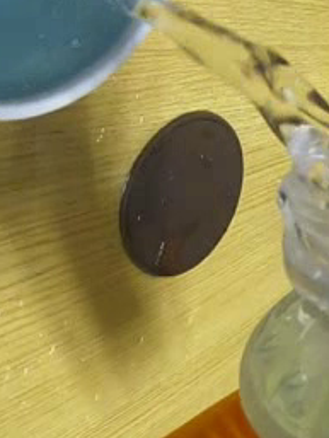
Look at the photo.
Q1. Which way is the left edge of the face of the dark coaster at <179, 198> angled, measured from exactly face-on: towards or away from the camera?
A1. towards

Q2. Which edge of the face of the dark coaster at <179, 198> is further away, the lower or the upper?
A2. the lower edge

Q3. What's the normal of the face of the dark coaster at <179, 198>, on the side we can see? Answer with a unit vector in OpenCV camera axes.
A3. [0.77, 0.31, -0.56]

